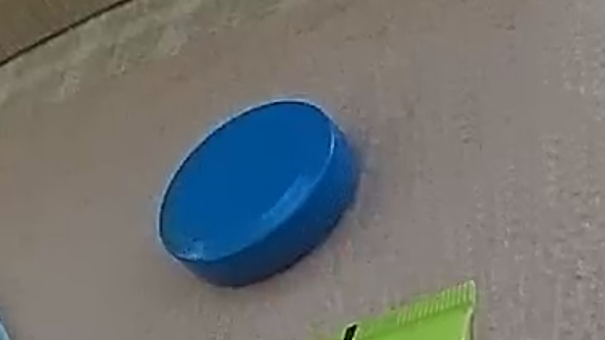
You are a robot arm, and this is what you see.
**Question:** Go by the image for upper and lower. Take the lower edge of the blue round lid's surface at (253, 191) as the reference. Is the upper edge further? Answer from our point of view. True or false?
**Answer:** true

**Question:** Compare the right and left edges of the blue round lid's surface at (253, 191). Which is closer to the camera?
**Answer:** the right edge

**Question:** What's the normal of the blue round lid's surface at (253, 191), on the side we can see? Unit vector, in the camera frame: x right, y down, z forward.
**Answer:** x=-0.52, y=-0.59, z=-0.61

